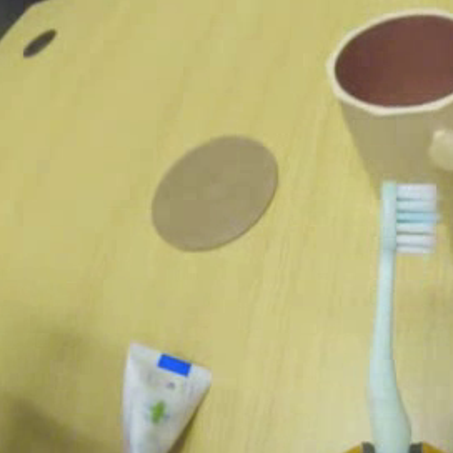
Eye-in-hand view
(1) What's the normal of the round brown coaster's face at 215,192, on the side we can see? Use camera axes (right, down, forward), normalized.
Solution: x=-0.44, y=-0.51, z=-0.74
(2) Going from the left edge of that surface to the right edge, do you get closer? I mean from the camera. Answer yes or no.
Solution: yes
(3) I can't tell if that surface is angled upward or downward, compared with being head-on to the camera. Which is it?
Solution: up
